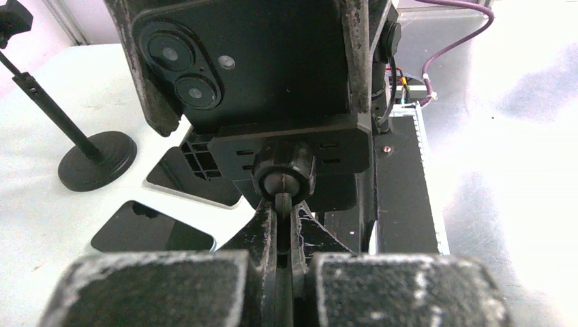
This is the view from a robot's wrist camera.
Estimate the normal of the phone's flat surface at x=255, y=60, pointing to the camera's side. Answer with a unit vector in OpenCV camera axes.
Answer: x=-0.06, y=0.74, z=-0.67
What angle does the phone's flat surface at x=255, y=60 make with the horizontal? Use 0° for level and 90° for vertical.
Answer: 89°
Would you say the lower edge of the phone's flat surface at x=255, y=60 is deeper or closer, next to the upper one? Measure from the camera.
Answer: deeper
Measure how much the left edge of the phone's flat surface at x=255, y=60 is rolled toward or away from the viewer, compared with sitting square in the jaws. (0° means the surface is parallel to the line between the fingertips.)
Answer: 3° away
